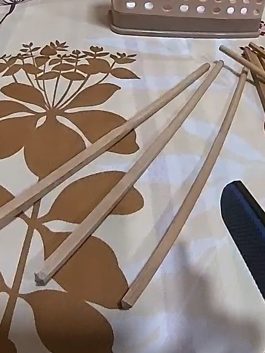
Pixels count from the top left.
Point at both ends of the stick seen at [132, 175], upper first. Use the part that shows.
[222, 61] and [34, 281]
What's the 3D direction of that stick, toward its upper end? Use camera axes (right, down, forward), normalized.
[0.55, -0.66, 0.51]
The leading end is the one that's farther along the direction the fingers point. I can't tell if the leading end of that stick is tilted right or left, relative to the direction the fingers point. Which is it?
Right
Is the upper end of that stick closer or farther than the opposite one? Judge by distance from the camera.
Farther
